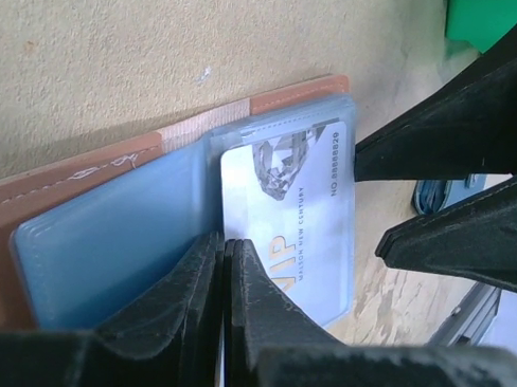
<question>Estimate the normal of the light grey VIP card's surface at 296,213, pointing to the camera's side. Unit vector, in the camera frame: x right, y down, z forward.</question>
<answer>(0.63, 0.24, -0.74)</answer>
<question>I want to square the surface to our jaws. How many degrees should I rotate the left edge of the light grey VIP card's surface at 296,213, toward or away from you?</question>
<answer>Turn it away from me by 37 deg.</answer>
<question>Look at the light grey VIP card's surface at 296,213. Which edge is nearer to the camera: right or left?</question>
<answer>The left edge.</answer>
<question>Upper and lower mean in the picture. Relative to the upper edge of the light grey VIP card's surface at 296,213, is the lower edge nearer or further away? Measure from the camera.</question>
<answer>Further away.</answer>
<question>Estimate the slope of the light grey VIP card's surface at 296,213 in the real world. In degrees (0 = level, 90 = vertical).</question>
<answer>12 deg.</answer>
